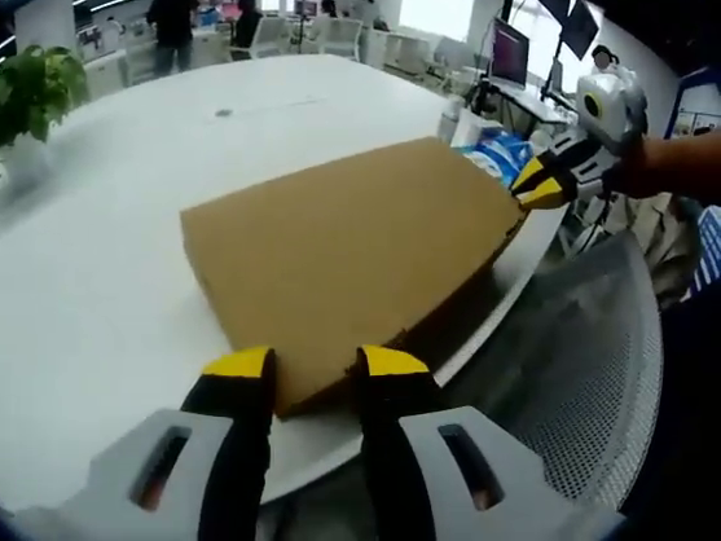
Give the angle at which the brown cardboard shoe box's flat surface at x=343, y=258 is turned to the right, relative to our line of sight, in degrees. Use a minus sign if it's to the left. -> 11
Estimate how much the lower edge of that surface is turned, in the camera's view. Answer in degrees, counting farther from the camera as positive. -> -38
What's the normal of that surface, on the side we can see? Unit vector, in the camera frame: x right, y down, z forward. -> (0.20, -0.57, -0.80)
